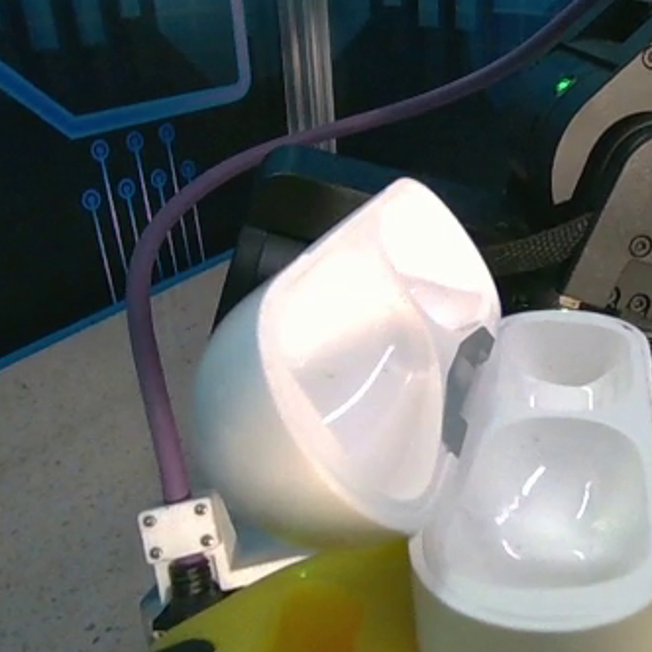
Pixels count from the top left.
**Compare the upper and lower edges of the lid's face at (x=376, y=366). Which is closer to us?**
the lower edge

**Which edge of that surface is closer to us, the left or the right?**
the left edge

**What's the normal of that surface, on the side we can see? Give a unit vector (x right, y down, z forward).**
(0.69, -0.45, -0.57)

